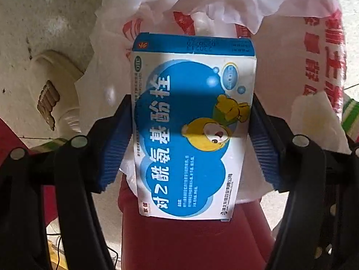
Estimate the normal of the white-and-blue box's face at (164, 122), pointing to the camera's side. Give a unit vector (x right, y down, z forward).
(-0.05, 0.46, -0.88)
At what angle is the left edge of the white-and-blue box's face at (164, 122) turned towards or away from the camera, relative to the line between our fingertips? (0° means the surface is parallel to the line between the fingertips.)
1 degree away
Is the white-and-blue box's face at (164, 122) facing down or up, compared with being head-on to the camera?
down
